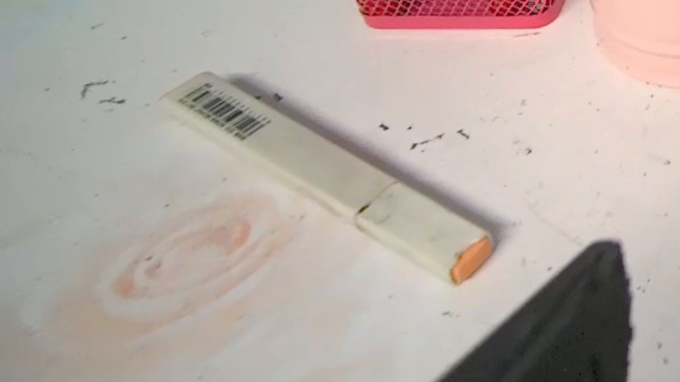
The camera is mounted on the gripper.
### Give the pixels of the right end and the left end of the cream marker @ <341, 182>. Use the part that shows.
<482, 266> and <176, 85>

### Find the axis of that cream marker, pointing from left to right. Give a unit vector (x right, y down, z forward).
[0.58, 0.45, -0.68]

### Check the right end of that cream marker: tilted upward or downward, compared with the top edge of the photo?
down

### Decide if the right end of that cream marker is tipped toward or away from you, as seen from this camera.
toward

